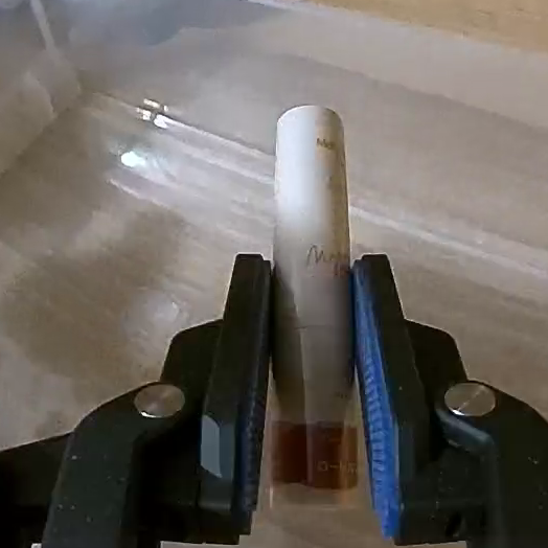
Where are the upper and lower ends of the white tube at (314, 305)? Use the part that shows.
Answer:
(309, 106) and (319, 502)
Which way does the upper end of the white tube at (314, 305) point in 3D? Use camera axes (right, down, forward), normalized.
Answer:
(0.01, -0.91, 0.42)
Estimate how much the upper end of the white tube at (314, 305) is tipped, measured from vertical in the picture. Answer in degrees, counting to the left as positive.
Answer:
1
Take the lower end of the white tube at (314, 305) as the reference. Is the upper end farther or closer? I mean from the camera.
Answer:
farther
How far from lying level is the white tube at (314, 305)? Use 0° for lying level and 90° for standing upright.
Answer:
7 degrees
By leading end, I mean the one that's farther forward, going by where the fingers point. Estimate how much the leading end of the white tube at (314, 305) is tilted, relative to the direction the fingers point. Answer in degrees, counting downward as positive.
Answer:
-37
